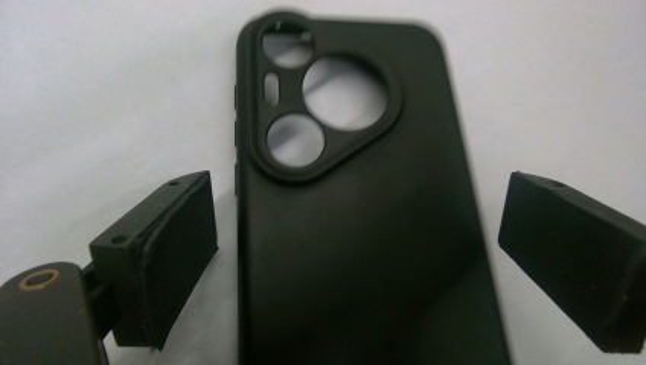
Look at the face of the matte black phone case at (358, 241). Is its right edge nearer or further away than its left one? further away
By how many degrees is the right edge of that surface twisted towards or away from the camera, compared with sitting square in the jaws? 8° away from the camera
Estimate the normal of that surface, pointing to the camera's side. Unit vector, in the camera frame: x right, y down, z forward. x=0.13, y=-0.25, z=-0.96
